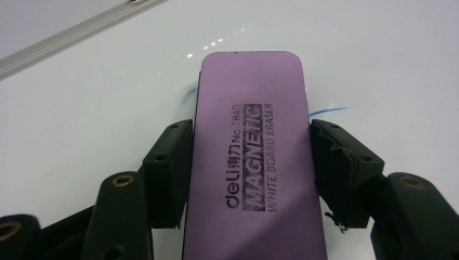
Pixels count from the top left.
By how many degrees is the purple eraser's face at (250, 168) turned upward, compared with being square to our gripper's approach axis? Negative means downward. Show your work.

Normal (right, down, forward): (-0.04, -0.38, -0.92)
Fingers: (0.00, -0.30, 0.95)
Result: 40

